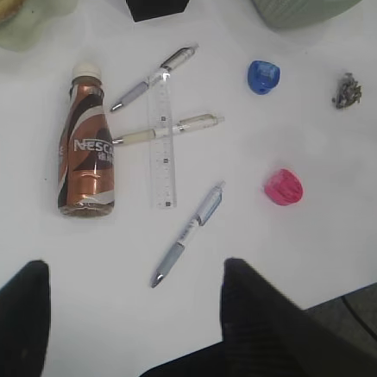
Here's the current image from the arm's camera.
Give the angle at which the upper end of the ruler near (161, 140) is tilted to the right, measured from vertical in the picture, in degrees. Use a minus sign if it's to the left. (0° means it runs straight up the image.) -3
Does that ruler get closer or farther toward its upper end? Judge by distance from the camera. farther
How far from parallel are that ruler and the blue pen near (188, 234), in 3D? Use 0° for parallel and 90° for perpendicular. 40°
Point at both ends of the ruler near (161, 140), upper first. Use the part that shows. (157, 69) and (165, 208)
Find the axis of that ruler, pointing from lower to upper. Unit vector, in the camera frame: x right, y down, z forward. [-0.07, -0.97, 0.21]
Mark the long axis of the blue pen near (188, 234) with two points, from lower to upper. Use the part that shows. (151, 286) and (225, 183)
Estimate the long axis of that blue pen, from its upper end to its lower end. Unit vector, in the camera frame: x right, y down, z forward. [-0.55, 0.73, -0.41]
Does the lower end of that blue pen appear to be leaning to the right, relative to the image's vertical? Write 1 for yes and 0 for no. 0
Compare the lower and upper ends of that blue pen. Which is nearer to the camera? the lower end
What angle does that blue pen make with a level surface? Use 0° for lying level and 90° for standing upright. 1°
